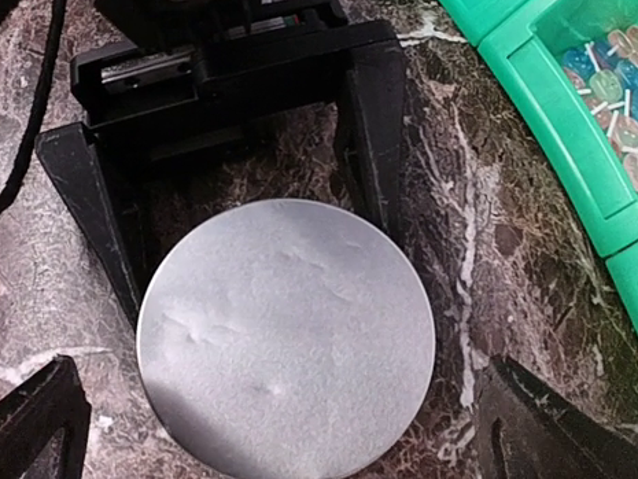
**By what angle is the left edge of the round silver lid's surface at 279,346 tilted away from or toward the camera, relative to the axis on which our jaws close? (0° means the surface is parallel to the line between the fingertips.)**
4° toward.

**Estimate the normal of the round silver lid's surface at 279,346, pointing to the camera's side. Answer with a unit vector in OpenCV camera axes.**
(0.13, -0.30, -0.94)

